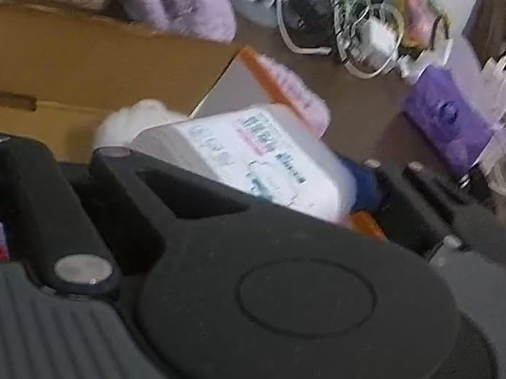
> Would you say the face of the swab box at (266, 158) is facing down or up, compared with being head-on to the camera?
Up
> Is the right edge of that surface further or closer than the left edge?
Further
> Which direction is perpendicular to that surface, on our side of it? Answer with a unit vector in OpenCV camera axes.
[0.54, -0.65, -0.54]
